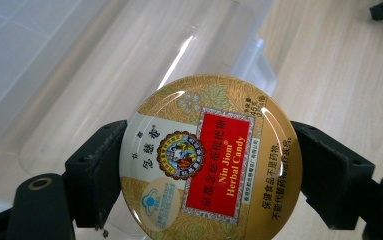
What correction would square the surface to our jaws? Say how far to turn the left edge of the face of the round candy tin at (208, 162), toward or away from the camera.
turn it toward the camera by 3 degrees

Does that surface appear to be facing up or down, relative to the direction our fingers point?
up

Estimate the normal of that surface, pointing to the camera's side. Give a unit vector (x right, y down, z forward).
(-0.03, -0.08, -1.00)

